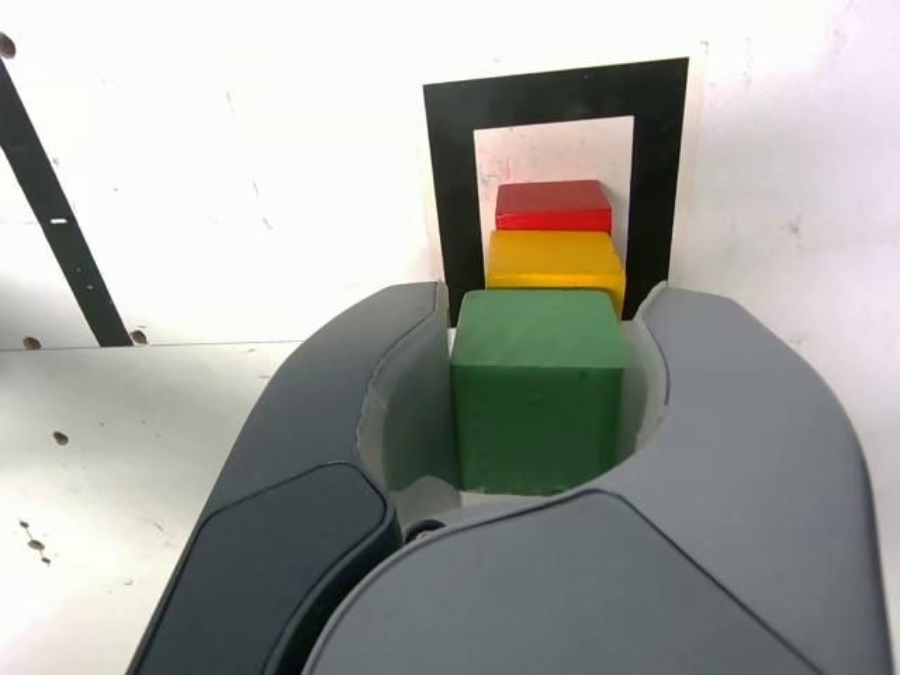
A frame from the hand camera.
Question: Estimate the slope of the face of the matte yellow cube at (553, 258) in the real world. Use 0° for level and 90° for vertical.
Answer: 86°.

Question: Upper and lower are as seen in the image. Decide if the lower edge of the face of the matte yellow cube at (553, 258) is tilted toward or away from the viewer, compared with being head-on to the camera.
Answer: Toward.

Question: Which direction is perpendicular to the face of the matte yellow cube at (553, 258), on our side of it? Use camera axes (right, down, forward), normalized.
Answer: x=-0.08, y=-0.83, z=-0.55

